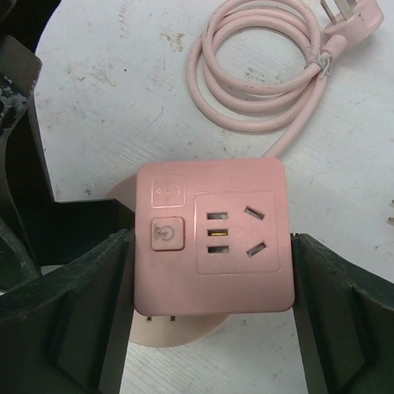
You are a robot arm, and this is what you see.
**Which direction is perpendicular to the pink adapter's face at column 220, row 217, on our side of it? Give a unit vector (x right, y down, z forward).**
[-0.12, -0.22, -0.97]

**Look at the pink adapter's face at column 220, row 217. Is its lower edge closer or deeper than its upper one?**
closer

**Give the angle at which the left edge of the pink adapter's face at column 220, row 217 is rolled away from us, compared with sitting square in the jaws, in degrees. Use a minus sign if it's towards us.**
4

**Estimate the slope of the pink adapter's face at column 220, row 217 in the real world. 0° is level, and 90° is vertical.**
1°

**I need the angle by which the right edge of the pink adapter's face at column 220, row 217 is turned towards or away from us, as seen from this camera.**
3° towards

